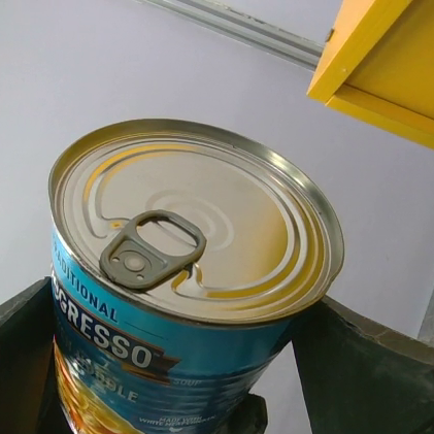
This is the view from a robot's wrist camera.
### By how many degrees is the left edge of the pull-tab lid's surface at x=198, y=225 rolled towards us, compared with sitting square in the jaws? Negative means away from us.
10

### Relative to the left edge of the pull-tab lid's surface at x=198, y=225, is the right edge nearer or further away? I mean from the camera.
further away

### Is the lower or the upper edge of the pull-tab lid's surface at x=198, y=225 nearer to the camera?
lower

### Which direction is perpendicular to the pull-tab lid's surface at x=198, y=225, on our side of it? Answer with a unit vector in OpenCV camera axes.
x=0.25, y=-0.71, z=-0.66

